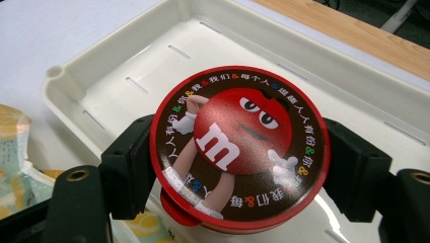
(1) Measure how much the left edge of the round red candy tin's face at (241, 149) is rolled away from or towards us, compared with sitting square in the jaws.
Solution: 0 degrees.
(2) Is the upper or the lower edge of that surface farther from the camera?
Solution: Upper.
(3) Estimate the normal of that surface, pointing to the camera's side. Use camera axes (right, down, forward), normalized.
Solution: [0.01, -0.48, -0.88]
